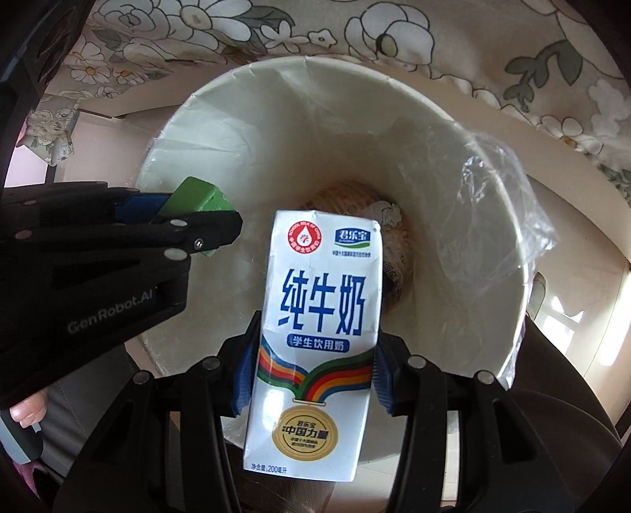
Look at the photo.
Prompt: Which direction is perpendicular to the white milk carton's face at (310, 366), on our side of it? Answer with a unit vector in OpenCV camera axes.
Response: (-0.05, -0.31, -0.95)

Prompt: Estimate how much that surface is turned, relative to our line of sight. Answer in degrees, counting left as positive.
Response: 4

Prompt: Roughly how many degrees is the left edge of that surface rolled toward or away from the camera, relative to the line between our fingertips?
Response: away by 4°

